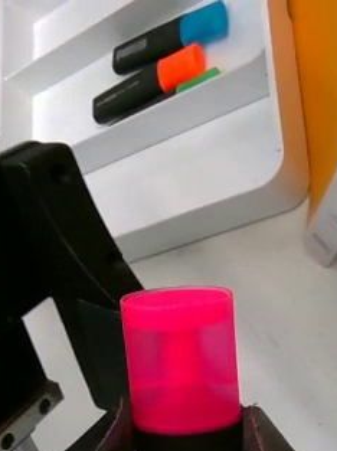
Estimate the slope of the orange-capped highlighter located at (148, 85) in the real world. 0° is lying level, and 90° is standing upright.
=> 2°.
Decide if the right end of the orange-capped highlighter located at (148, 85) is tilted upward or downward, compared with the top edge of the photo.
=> Up.
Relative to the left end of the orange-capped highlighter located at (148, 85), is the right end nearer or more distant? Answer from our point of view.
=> Nearer.
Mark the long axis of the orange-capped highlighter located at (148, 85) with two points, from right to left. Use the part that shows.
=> (204, 55) and (93, 116)
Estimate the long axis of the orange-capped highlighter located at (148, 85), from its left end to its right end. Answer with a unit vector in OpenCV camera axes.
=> (0.77, -0.28, -0.57)
